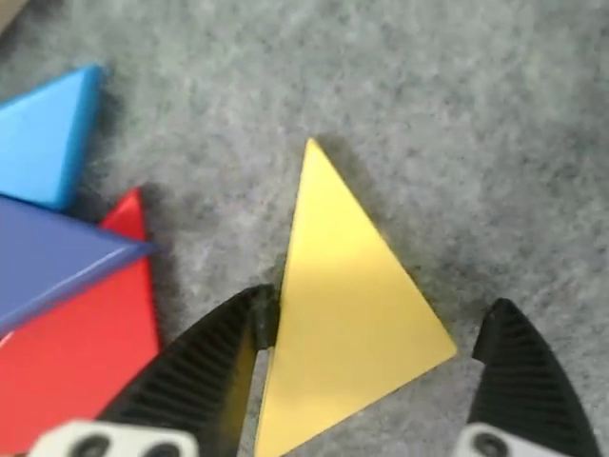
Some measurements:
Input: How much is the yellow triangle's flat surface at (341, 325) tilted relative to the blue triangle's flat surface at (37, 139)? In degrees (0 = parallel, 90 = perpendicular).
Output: 2 degrees
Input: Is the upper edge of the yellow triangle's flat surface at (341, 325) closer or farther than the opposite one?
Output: closer
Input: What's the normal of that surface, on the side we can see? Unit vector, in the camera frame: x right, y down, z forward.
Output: x=0.02, y=0.39, z=-0.92
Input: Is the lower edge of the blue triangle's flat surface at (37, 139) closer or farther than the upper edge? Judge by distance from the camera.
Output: farther
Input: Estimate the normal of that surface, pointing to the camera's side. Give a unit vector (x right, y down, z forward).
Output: x=0.05, y=0.40, z=-0.92
